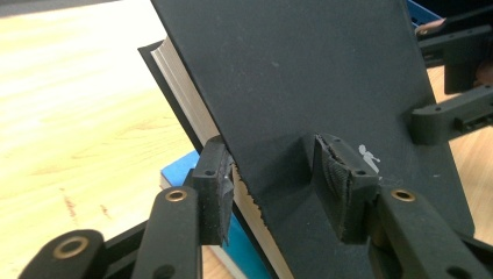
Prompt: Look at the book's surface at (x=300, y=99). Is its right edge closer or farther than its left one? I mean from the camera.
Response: Farther

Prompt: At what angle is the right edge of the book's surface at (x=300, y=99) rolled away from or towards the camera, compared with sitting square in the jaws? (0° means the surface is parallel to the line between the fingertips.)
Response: 24 degrees away

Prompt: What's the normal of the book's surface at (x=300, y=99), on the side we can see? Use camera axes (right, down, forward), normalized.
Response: (0.41, -0.02, -0.91)

